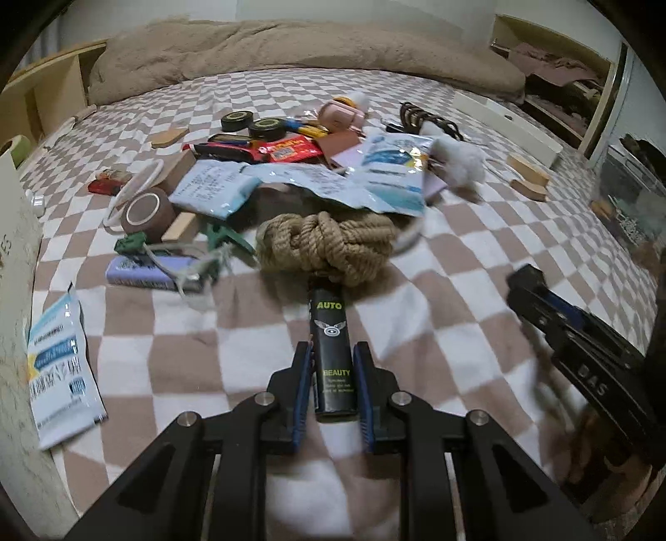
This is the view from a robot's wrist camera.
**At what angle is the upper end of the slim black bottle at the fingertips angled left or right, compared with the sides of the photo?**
6 deg left

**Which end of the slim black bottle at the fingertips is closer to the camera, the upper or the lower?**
the lower end

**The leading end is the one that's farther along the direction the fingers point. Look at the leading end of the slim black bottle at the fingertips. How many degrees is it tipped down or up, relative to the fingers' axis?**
41 deg up

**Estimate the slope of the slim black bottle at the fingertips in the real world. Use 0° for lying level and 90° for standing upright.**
2 deg

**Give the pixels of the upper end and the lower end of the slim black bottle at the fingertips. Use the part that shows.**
(323, 275) and (339, 422)

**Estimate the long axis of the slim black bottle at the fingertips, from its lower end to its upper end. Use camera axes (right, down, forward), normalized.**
(-0.11, -0.79, 0.60)

